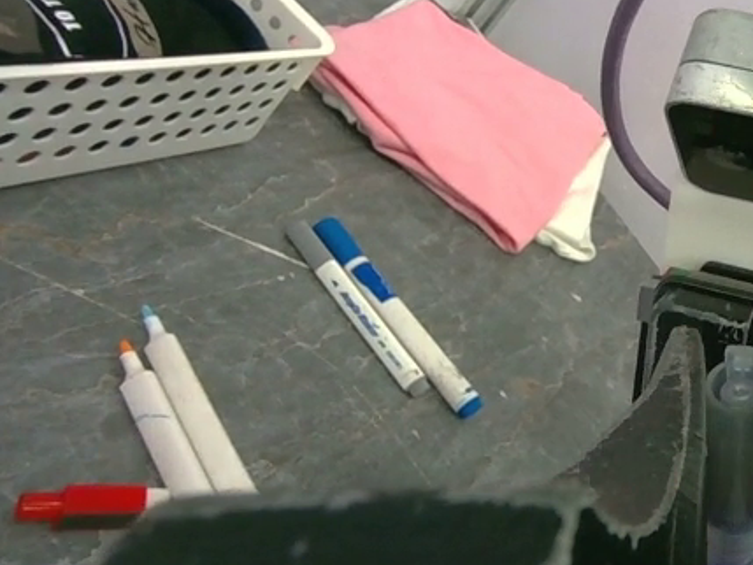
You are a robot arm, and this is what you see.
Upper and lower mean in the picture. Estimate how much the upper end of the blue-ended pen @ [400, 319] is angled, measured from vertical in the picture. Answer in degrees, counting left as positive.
38

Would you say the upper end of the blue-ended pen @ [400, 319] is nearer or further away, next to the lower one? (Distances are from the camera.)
Further away

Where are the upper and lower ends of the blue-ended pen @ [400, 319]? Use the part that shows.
[322, 219] and [474, 413]

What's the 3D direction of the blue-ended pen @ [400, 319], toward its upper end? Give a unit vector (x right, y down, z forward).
x=-0.54, y=-0.76, z=0.36

